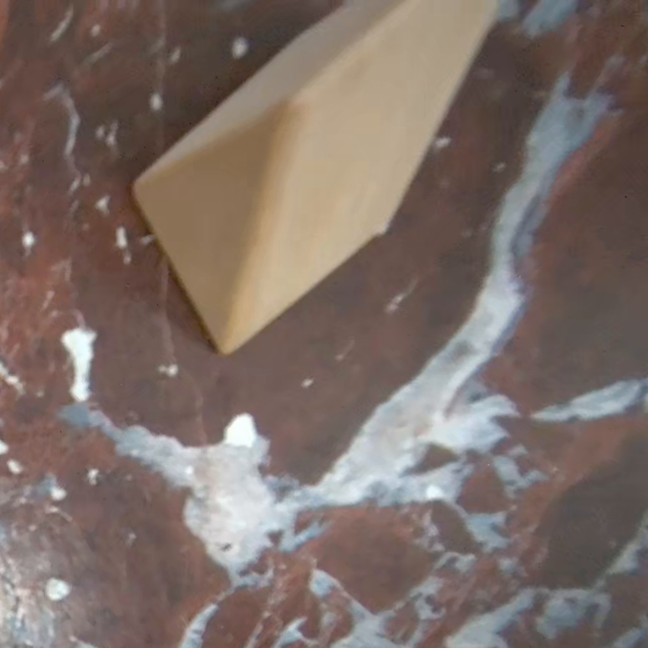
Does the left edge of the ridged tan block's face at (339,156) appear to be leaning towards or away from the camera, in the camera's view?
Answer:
Towards.
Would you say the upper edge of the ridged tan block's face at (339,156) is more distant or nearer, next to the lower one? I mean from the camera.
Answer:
Nearer.
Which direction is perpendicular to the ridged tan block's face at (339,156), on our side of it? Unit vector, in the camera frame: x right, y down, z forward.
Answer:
[0.77, 0.58, -0.26]
